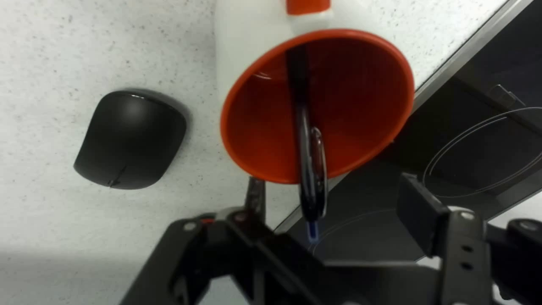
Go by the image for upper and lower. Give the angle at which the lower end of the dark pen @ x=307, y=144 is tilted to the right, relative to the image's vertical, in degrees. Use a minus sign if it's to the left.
8

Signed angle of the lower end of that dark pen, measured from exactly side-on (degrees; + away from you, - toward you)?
-6

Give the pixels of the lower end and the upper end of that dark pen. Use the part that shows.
x=320, y=239 and x=293, y=48

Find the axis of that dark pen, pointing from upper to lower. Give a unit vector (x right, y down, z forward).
(0.13, 0.99, -0.08)

